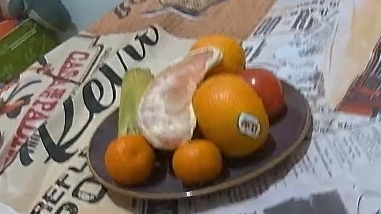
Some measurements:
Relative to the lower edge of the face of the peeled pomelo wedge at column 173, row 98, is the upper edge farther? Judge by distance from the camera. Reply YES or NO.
YES
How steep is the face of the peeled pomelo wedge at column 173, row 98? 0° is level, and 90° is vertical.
21 degrees
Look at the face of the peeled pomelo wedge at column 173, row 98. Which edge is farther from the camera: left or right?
left
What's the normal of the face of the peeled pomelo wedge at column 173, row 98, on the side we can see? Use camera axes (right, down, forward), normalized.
[-0.08, -0.65, -0.76]
